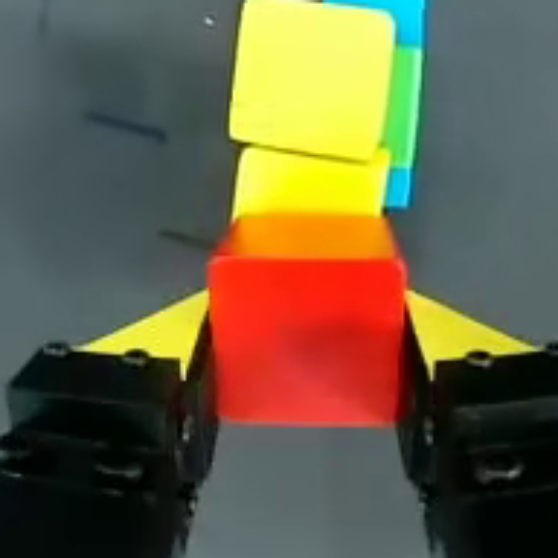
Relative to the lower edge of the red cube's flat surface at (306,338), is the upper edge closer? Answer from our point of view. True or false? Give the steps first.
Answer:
Normal (right, down, forward): [-0.06, 0.34, -0.94]
Result: True.
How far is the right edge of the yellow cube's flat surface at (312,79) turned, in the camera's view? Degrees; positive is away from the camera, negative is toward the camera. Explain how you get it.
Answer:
Normal (right, down, forward): [-0.18, 0.35, -0.92]
Result: -7
